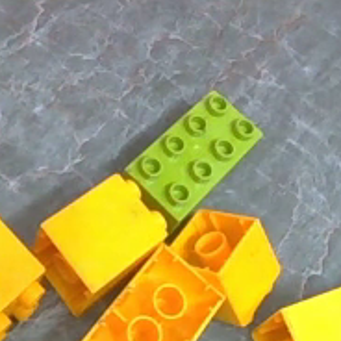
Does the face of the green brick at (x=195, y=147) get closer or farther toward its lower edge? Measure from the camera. Closer
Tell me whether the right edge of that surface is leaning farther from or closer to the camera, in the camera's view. Farther from the camera
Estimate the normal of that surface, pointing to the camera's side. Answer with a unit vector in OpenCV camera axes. x=0.26, y=-0.44, z=-0.86
